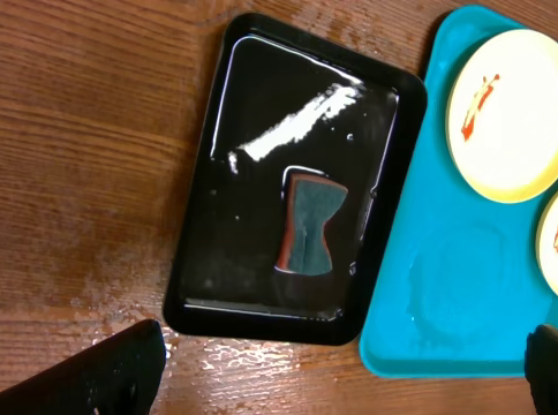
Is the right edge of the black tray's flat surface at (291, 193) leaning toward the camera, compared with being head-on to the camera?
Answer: No.
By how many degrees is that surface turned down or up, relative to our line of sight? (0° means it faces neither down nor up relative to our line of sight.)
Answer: Down by 9°.
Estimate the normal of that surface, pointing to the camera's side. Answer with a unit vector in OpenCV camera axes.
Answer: (0.17, 0.20, -0.97)
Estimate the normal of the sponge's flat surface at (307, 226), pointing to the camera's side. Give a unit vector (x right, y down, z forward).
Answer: (0.17, 0.19, -0.97)
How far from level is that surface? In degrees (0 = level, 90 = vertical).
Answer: 0°.
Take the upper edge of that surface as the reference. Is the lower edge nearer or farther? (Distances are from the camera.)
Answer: Farther.
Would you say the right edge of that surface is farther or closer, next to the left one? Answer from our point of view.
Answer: Farther.
